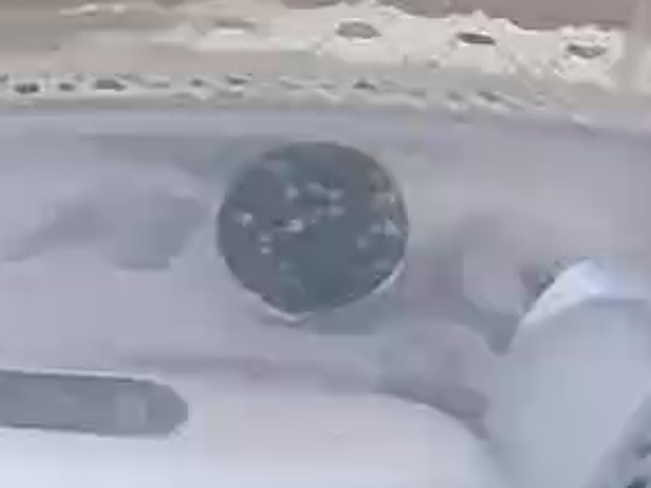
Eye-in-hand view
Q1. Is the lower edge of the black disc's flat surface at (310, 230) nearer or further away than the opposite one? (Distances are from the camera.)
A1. Further away

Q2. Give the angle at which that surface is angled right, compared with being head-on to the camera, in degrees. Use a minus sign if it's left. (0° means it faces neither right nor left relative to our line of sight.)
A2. 15

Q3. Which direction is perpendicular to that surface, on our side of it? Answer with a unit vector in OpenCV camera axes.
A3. [0.23, 0.53, -0.82]

